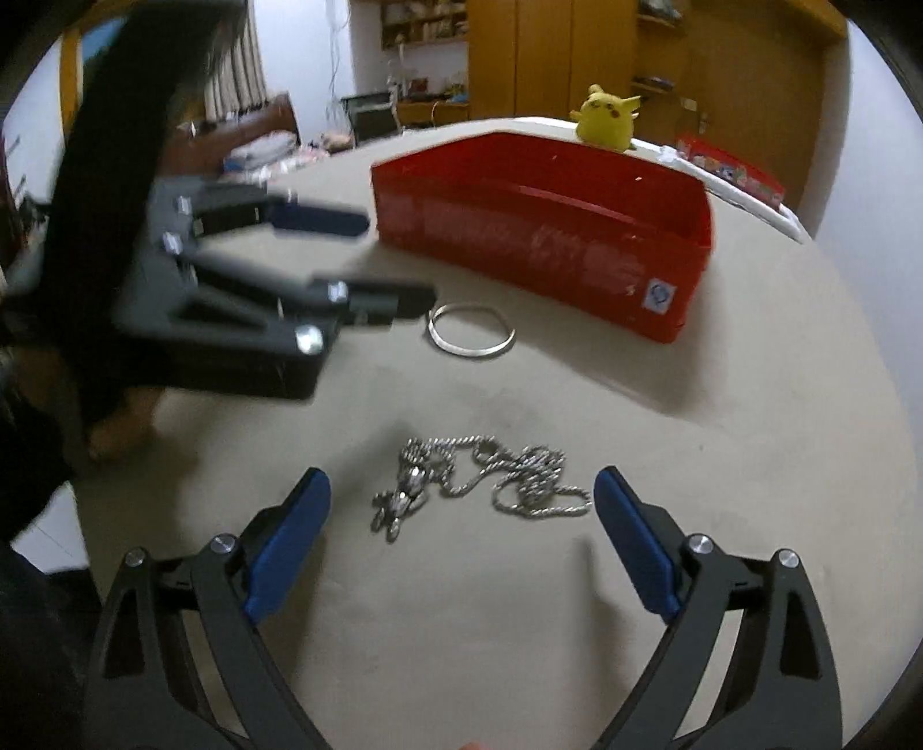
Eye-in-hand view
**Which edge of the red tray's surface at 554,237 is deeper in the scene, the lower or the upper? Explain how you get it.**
Normal (right, down, forward): (-0.55, 0.60, -0.58)
Result: lower

